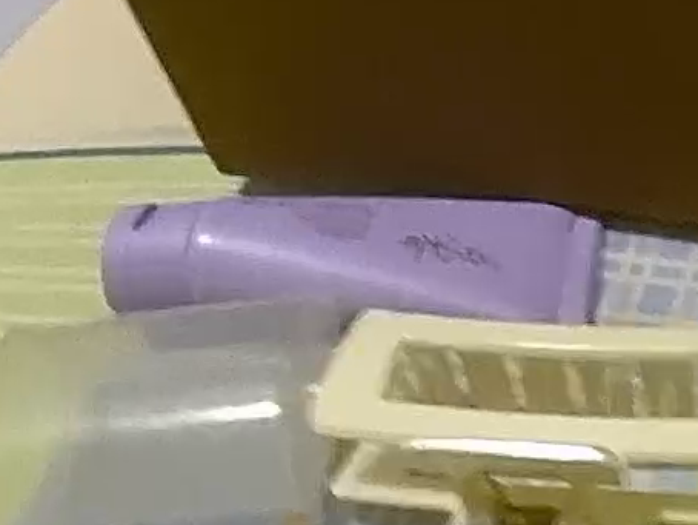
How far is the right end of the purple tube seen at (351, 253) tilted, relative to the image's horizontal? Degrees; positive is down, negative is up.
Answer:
1
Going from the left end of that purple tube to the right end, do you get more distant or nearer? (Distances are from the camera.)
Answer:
nearer
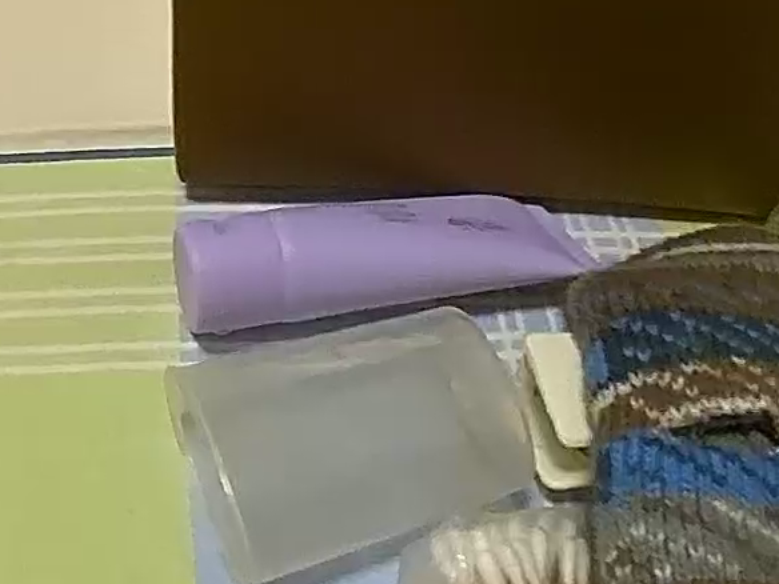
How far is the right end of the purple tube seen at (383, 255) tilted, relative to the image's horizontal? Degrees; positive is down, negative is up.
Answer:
-7
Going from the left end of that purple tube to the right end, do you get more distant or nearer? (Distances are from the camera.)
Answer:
more distant
